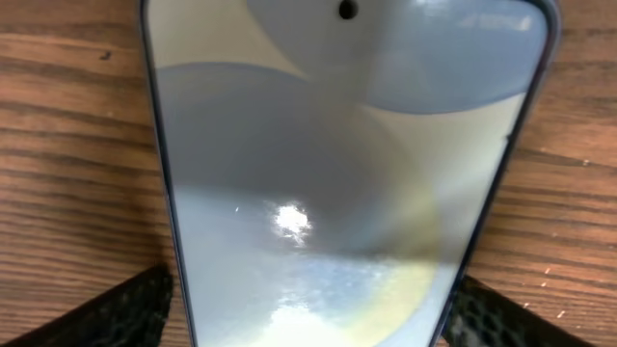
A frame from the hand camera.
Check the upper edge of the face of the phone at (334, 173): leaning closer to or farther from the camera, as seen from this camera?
closer
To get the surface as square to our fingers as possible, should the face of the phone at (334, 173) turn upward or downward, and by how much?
turn it 1 degree up
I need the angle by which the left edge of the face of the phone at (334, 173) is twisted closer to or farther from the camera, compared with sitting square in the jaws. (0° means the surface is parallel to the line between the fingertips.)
1 degree farther
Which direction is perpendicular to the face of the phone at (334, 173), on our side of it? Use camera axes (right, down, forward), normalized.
(-0.03, 0.45, -0.89)
